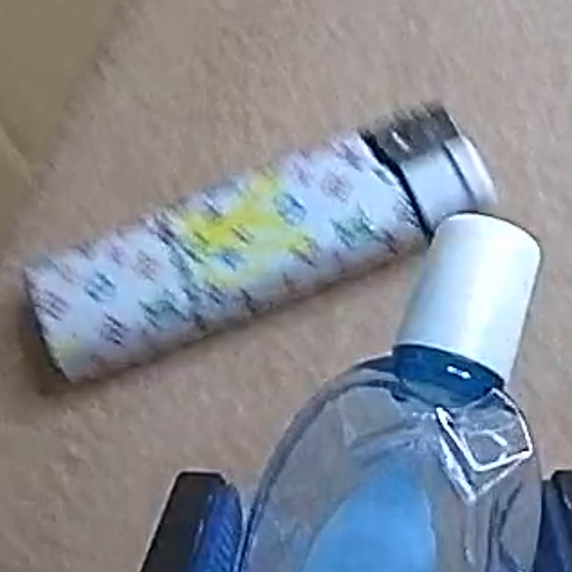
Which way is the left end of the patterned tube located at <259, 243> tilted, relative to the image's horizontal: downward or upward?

down

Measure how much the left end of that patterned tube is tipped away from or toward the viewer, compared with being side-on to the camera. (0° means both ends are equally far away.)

0°

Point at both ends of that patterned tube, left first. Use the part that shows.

<40, 337> and <479, 149>

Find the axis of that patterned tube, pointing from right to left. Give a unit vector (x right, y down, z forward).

(-0.92, 0.40, 0.00)

